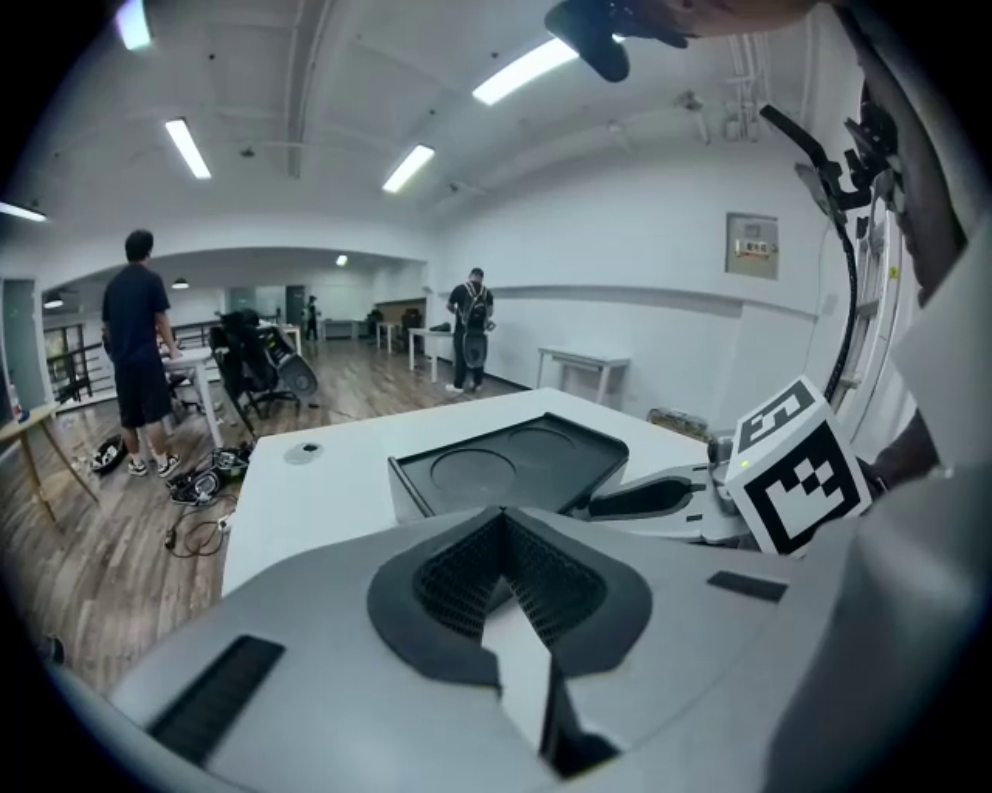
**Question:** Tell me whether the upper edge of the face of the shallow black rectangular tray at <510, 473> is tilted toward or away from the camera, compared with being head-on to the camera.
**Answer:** away from the camera

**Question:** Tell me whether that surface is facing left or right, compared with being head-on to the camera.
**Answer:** right

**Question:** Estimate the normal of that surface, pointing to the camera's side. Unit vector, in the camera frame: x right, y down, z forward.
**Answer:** [0.09, -0.95, -0.31]

